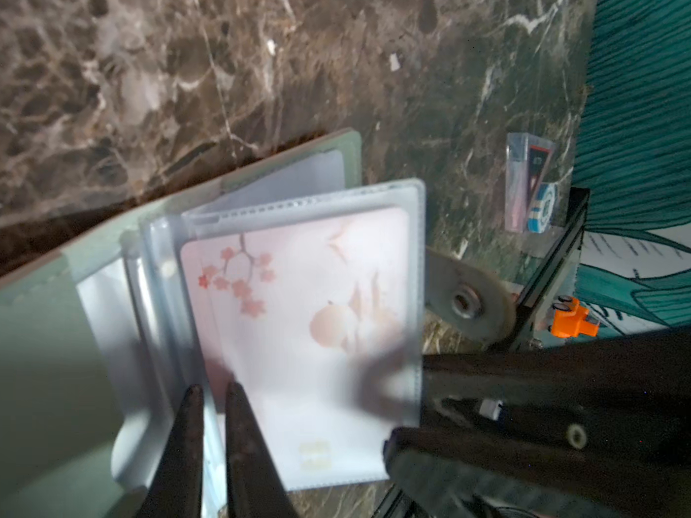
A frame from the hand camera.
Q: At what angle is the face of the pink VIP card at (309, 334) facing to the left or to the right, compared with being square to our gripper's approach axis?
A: To the left by 2 deg
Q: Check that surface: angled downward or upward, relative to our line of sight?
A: Downward
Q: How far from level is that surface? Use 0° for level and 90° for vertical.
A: 35 deg
